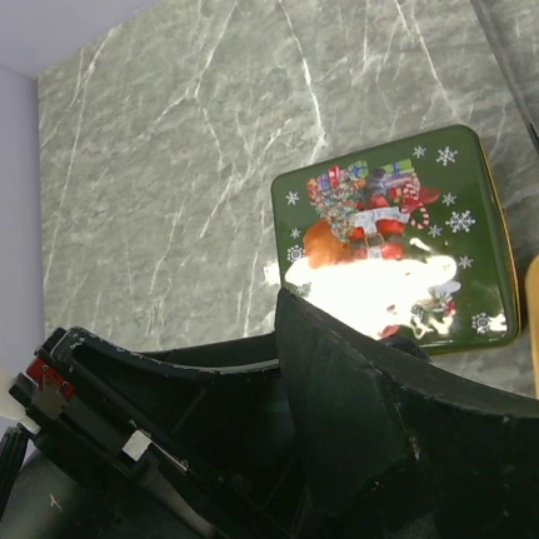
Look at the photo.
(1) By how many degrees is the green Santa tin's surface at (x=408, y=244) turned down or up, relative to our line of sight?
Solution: Up by 7°.
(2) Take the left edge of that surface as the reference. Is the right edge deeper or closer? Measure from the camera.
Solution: Closer.
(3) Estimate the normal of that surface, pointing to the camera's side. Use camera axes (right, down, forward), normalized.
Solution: x=-0.44, y=-0.08, z=-0.90
